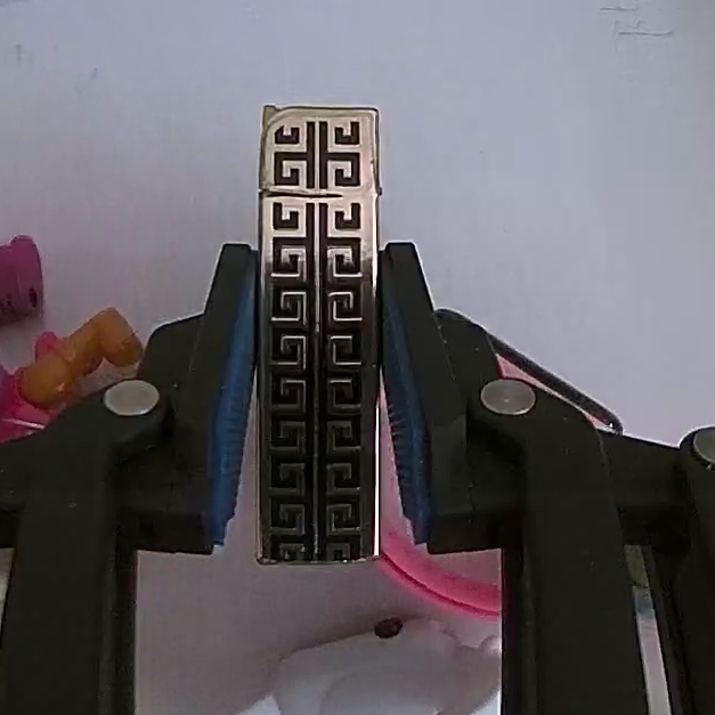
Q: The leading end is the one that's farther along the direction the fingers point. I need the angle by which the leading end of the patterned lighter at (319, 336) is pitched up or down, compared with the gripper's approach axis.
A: 55° up.
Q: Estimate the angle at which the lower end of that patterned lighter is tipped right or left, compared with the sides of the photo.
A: 0°.
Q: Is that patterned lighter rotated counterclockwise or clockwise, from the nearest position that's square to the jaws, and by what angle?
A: 0°.
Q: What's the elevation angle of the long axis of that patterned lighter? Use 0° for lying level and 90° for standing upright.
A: 8°.
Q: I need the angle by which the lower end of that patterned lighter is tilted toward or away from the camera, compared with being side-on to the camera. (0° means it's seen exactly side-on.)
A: 1° away.
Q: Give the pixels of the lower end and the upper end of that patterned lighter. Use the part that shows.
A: (318, 562) and (320, 107)
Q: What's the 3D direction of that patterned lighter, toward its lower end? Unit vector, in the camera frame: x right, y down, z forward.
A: x=0.01, y=1.00, z=0.05
